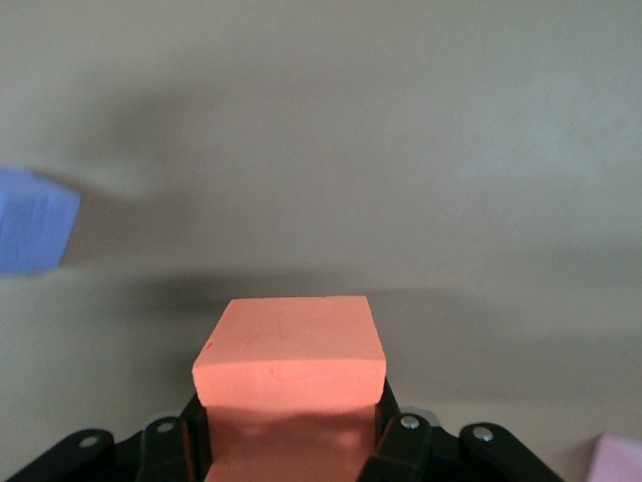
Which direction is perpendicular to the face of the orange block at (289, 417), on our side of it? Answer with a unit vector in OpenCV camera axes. [0.02, 0.23, -0.97]
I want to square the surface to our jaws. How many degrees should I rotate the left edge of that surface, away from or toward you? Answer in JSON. {"turn": "away", "degrees": 1}
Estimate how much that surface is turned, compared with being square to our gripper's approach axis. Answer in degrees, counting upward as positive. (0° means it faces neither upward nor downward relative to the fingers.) -7
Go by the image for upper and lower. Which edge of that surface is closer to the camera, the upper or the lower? Upper
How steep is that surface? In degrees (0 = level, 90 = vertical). 13°
